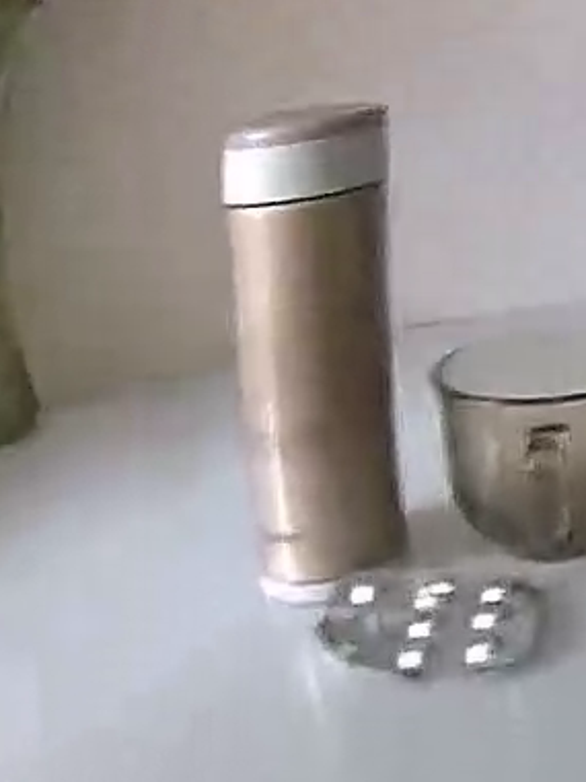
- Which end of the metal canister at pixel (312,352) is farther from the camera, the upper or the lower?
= lower
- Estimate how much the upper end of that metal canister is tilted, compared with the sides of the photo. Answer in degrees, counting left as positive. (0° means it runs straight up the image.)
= 4
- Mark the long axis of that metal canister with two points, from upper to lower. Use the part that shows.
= (305,108) and (339,594)
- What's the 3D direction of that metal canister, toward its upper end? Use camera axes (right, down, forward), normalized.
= [-0.14, -0.95, -0.28]
